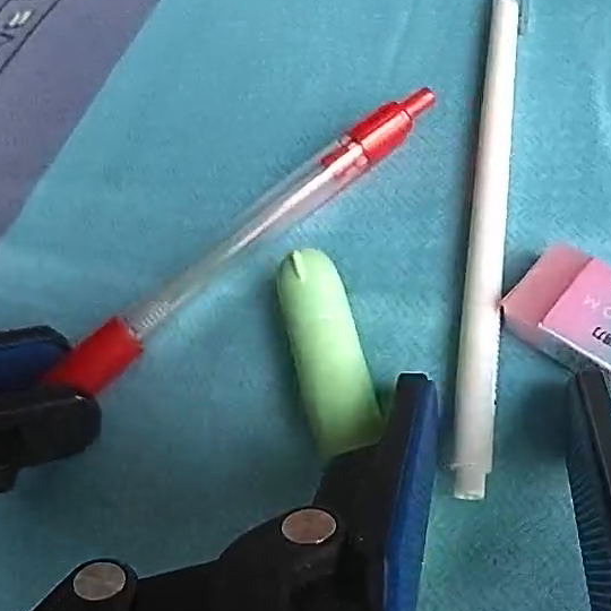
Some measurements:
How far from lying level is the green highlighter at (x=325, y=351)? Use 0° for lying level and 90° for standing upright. 6°.
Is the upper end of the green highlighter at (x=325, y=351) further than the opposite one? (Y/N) Y
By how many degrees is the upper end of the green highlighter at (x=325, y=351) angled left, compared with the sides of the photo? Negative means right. 15
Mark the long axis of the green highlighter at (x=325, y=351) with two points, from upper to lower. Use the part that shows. (x=300, y=249) and (x=354, y=453)
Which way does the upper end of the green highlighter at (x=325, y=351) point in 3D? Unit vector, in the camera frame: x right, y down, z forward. x=-0.21, y=-0.87, z=0.45
